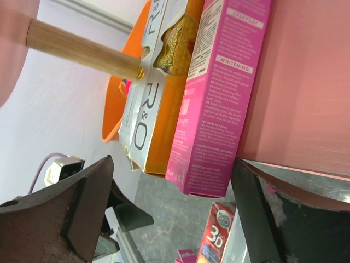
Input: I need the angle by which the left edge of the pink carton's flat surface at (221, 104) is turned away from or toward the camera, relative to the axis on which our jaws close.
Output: toward by 11°
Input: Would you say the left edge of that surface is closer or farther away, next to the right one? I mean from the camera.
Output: closer
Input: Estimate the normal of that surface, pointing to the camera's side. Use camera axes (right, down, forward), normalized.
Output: x=0.20, y=0.07, z=-0.98
